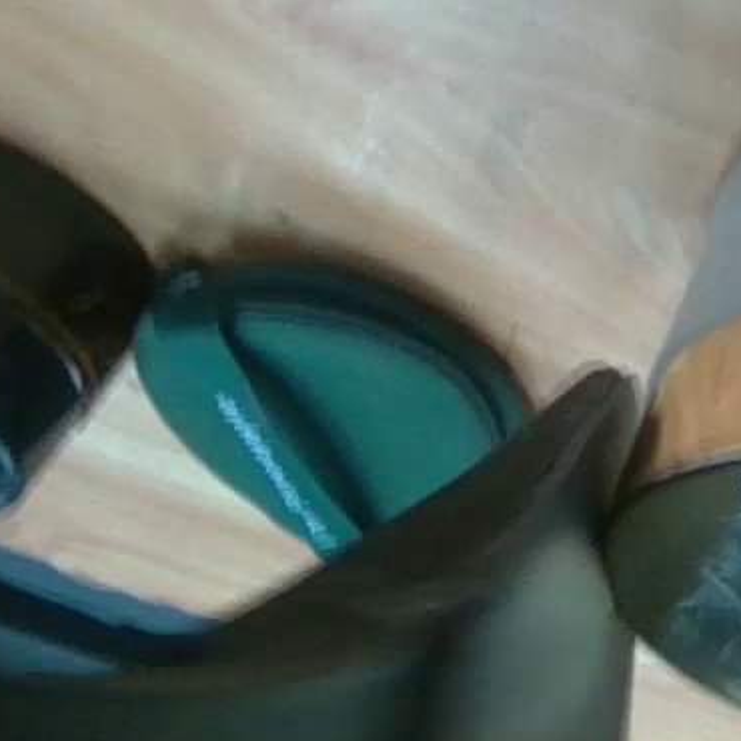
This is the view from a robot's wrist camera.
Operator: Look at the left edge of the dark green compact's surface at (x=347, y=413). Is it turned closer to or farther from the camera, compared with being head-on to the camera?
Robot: Farther from the camera.
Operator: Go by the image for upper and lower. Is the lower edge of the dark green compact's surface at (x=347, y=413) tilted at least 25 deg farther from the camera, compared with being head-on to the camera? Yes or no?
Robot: Yes.
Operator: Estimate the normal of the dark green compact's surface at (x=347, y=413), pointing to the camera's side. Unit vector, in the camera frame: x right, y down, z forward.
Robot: [-0.17, 0.64, -0.74]
